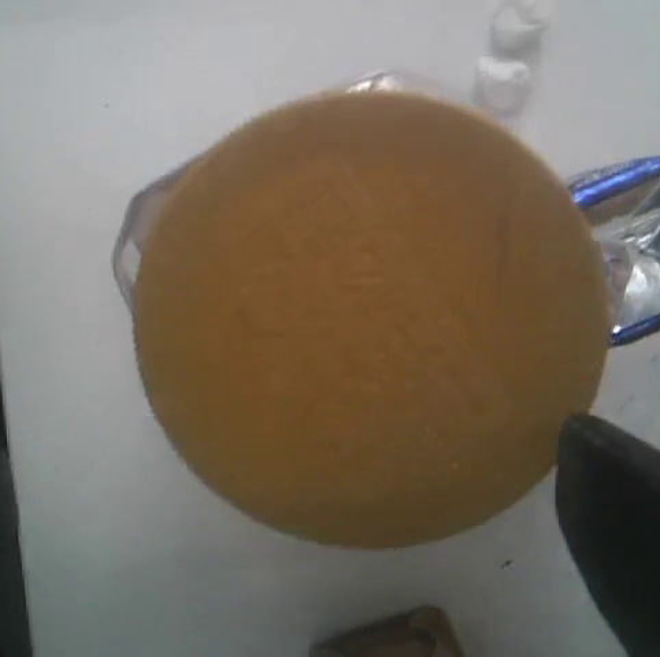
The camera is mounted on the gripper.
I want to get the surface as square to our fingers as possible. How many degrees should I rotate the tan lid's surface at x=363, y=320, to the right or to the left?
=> Turn it right by 3 degrees.
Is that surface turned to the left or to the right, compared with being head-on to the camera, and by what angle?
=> Right by 6 degrees.
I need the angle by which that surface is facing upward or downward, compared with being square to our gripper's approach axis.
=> Up by 14 degrees.
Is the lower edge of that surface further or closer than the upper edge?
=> Further.
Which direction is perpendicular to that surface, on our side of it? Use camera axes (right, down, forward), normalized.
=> [0.05, 0.16, -0.99]
